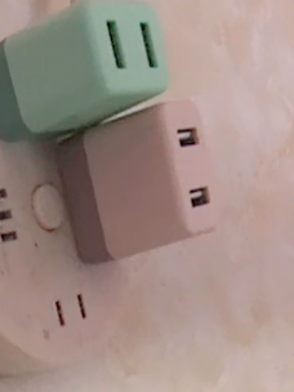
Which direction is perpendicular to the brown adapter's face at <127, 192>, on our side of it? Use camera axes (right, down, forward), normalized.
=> (-0.52, 0.14, -0.84)
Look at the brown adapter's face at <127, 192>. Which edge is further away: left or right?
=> the left edge
